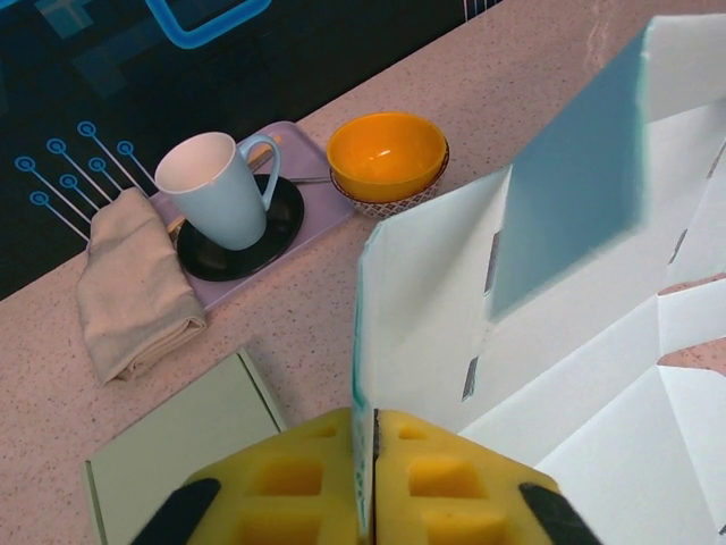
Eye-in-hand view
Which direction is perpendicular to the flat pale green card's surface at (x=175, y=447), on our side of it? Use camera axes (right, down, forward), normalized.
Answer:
(-0.24, -0.56, -0.80)
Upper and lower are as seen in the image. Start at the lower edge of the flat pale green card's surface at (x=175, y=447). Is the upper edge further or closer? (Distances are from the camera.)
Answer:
further
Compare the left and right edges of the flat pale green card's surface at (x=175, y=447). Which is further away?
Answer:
left
